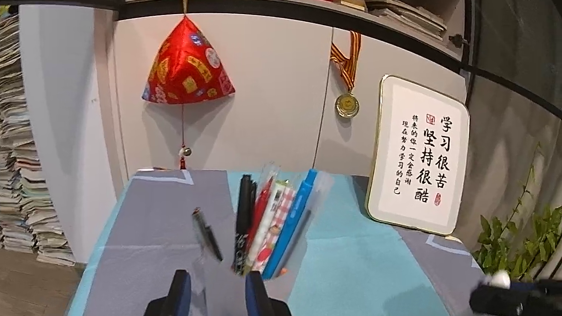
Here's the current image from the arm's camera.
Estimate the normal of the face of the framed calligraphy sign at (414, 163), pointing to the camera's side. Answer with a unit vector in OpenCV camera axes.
[-0.02, -0.04, -1.00]
